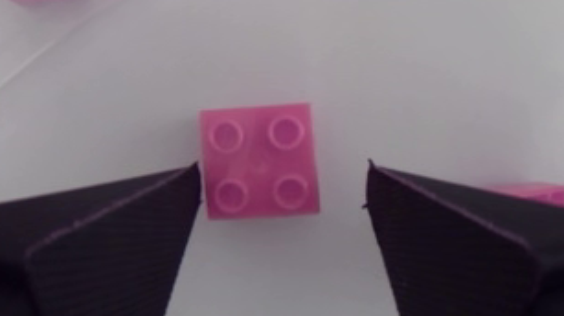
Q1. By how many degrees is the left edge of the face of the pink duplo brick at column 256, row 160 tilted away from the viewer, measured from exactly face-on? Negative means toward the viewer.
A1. 3

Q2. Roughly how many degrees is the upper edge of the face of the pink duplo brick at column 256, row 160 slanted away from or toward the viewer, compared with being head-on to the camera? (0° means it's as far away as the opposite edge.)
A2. Toward the viewer by 4°.

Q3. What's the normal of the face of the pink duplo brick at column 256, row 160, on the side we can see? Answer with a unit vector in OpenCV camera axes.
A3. (0.01, 0.06, -1.00)

